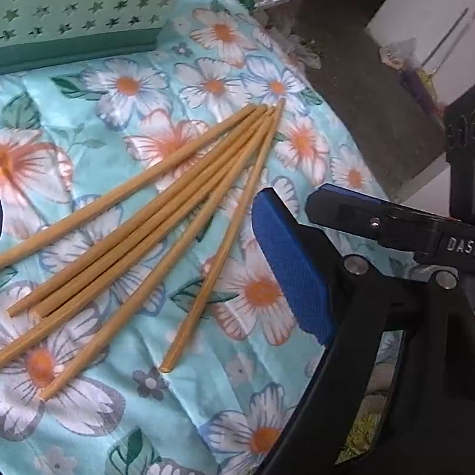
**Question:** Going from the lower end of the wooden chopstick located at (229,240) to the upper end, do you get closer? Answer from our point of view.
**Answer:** No

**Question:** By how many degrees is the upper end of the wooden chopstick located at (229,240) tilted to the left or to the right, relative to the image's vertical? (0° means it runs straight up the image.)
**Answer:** Right by 24 degrees

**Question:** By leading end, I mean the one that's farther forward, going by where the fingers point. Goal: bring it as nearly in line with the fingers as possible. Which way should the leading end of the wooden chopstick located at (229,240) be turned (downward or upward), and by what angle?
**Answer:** Turn it down by 22 degrees

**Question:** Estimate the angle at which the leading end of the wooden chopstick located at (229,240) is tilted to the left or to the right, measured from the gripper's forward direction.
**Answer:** Right by 32 degrees

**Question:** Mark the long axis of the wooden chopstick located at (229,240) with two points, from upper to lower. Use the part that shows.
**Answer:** (281,99) and (161,371)

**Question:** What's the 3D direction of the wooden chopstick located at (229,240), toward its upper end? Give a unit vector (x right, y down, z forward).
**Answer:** [0.30, -0.77, 0.56]

